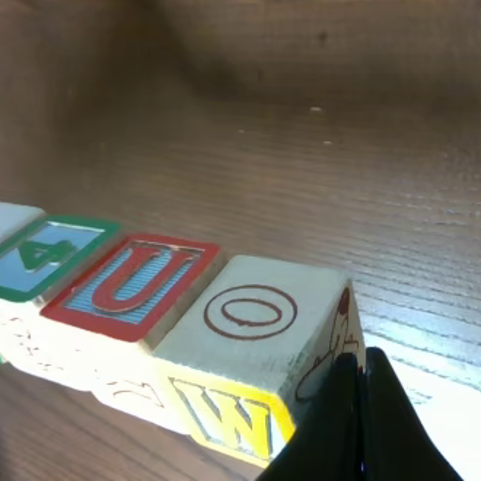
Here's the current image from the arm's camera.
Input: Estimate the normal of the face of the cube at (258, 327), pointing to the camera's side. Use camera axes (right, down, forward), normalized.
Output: [-0.22, -0.80, -0.56]
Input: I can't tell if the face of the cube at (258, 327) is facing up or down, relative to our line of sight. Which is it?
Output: Up
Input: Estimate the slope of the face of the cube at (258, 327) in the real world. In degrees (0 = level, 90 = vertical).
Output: 59 degrees
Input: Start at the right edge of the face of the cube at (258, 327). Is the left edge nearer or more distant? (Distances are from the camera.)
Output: More distant
